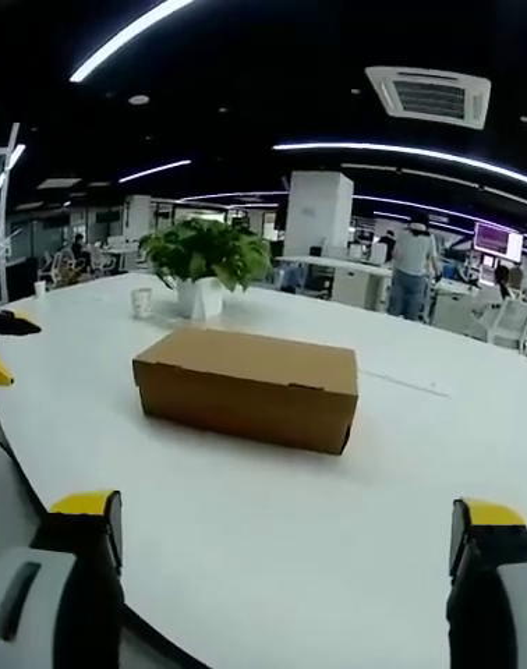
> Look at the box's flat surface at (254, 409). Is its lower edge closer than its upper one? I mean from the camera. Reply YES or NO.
NO
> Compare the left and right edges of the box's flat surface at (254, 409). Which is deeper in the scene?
Left
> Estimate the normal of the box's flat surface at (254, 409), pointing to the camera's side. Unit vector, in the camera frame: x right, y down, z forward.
[-0.25, 0.33, -0.91]
